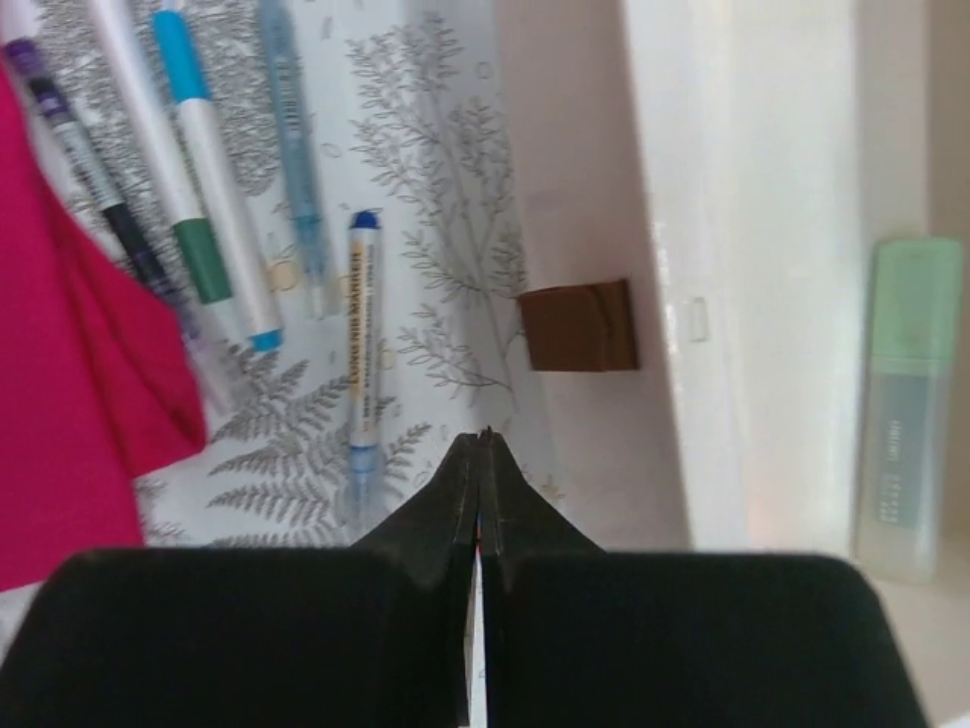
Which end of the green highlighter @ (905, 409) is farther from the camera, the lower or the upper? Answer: lower
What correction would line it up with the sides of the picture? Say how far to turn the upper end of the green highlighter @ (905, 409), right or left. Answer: turn it left by 4 degrees
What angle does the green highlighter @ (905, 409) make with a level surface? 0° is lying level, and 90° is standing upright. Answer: 3 degrees
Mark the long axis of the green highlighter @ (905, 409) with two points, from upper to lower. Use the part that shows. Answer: (916, 240) and (893, 579)
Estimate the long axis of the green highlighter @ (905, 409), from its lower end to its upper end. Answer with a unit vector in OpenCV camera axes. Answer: x=-0.06, y=-0.98, z=-0.16
